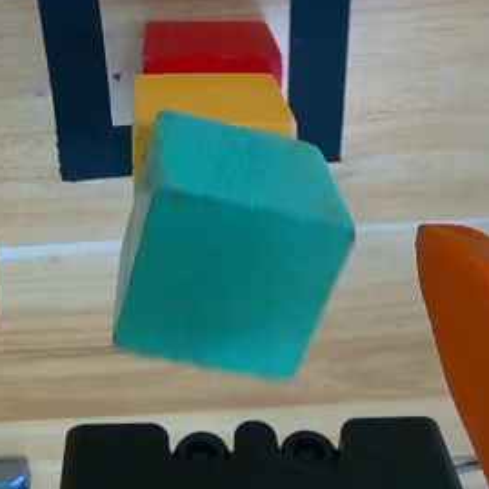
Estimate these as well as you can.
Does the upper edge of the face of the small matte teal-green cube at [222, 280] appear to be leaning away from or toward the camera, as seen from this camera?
toward the camera
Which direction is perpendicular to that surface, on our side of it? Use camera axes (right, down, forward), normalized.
x=0.05, y=0.52, z=-0.85
